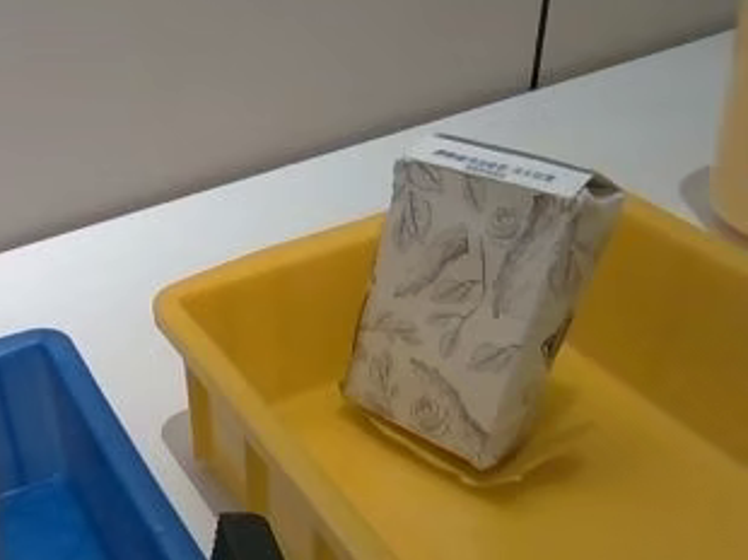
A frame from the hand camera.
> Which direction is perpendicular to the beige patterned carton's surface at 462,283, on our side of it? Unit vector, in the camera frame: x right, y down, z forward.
x=-0.63, y=0.31, z=-0.71
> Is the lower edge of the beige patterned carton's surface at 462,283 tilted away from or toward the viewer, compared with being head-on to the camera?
Away
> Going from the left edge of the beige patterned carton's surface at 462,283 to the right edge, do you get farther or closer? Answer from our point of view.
Closer
